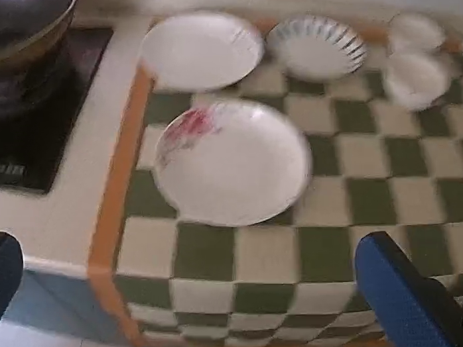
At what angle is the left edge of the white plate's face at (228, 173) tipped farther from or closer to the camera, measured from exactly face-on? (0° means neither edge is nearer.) 5° closer
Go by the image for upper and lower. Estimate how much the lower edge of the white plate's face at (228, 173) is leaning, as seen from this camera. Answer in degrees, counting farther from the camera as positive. -35
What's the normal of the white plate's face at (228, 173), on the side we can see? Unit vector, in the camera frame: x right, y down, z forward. (0.07, -0.57, -0.82)
